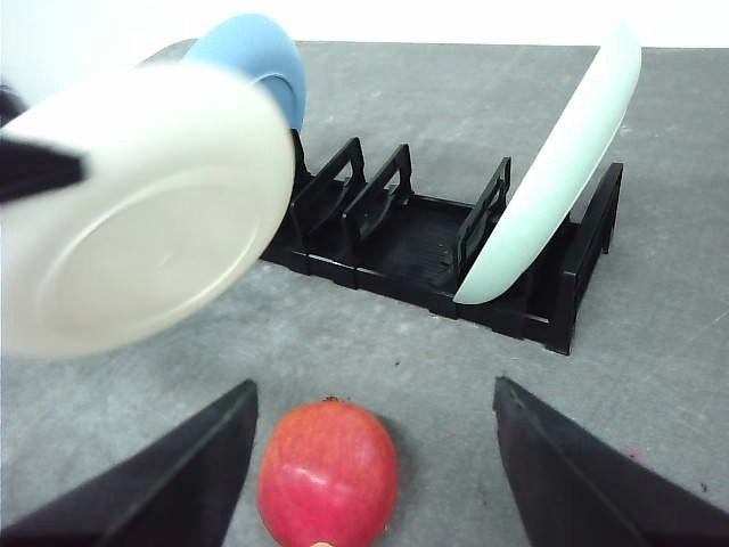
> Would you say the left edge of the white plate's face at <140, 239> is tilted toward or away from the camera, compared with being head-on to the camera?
Toward the camera.
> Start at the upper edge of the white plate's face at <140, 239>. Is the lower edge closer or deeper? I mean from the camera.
Deeper.
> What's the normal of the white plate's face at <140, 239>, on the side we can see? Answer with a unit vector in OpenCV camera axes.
x=0.70, y=0.59, z=-0.40
